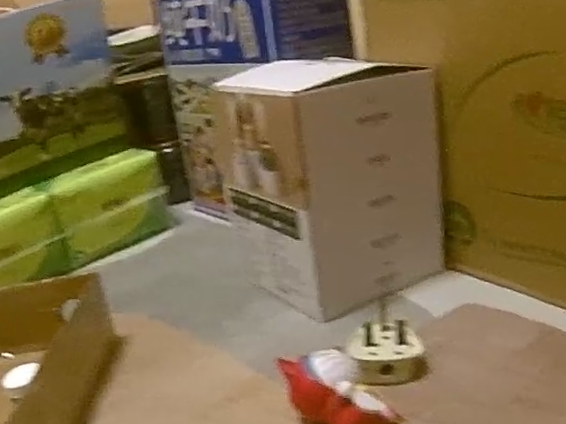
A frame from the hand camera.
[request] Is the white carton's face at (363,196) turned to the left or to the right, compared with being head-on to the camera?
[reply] Right.
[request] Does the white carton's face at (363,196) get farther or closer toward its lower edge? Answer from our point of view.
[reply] Farther.
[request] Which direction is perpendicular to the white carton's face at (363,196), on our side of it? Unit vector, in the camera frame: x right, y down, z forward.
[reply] x=0.52, y=0.20, z=-0.83
